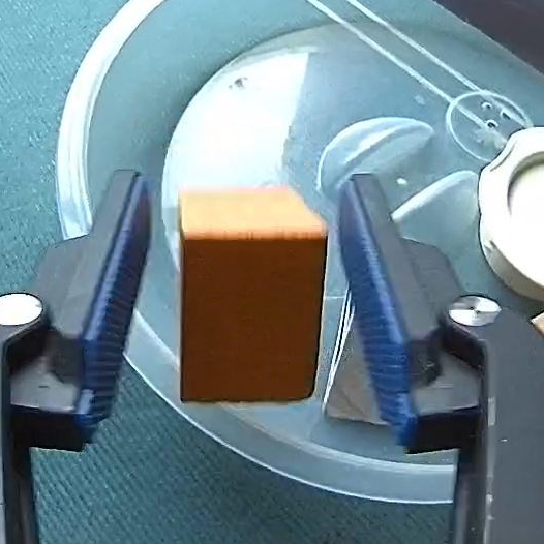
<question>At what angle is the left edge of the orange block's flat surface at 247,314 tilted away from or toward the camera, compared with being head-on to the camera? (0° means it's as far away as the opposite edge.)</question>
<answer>Toward by 5°</answer>
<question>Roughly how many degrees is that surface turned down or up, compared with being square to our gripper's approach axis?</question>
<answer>Up by 14°</answer>
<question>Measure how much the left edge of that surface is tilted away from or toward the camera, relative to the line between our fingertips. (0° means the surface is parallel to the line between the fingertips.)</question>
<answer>Toward by 3°</answer>
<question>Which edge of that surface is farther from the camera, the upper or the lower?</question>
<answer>Lower</answer>
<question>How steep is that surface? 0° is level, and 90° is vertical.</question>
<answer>49°</answer>
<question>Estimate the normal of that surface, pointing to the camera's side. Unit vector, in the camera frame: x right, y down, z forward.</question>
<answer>x=0.12, y=0.41, z=-0.90</answer>
